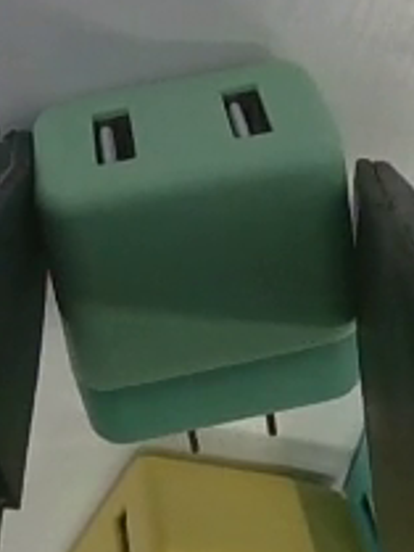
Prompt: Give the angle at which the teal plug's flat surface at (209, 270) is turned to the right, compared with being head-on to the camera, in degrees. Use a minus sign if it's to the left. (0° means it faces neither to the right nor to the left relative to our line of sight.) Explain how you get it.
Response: Normal (right, down, forward): x=0.11, y=0.62, z=-0.78
Result: 8

